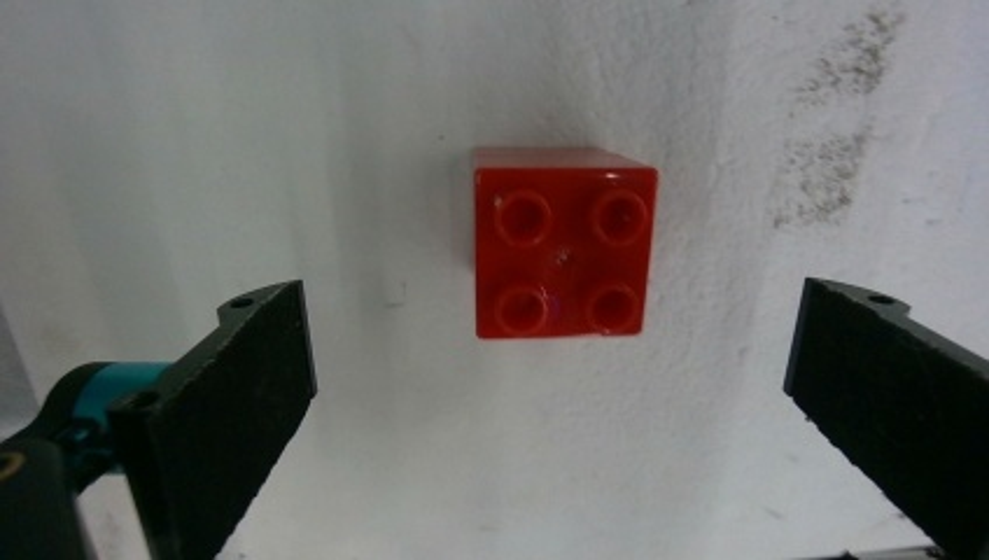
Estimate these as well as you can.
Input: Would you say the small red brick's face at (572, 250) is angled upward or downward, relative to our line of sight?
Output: downward
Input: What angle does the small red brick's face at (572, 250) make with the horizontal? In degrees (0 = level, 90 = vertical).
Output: 2 deg
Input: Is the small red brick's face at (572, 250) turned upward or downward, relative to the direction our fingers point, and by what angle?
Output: 2 deg downward
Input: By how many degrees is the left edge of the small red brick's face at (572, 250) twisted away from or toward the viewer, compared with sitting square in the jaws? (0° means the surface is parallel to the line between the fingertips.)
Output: 4 deg toward the viewer
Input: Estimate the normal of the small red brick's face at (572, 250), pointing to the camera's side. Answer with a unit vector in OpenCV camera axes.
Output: x=0.07, y=0.34, z=-0.94
